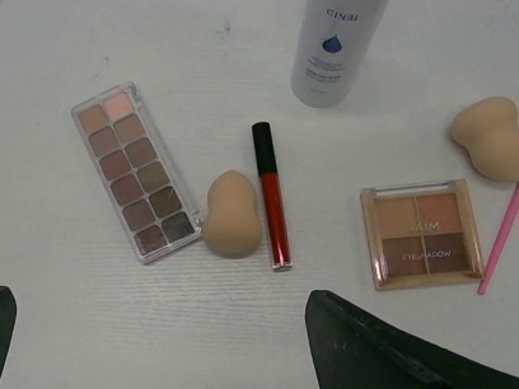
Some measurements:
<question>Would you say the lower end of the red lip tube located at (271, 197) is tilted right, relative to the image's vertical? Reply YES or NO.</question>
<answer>YES</answer>
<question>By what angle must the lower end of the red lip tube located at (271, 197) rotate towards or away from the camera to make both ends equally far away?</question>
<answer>Turn it 15 degrees away from the camera.</answer>
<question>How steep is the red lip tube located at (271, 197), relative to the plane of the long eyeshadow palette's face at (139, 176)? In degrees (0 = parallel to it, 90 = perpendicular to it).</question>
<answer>2 degrees.</answer>
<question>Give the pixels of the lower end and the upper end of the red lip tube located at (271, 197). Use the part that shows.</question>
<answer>(283, 270) and (259, 122)</answer>
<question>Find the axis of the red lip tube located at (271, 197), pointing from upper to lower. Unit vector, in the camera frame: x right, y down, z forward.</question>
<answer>(0.15, 0.95, -0.26)</answer>
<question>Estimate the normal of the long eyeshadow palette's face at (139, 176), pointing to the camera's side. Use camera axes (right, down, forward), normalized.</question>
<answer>(0.03, -0.30, -0.95)</answer>
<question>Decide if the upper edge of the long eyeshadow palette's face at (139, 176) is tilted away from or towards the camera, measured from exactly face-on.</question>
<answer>Away.</answer>
